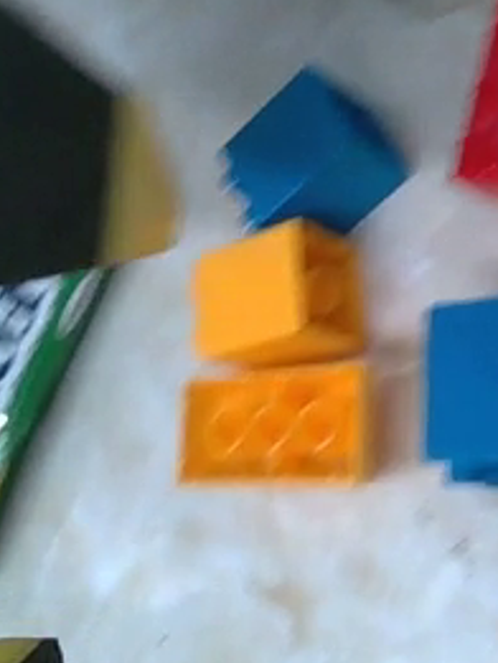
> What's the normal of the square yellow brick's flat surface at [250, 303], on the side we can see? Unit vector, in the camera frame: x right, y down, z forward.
(-0.65, -0.19, -0.74)
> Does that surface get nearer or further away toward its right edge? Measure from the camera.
nearer
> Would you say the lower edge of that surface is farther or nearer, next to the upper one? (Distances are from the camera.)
nearer
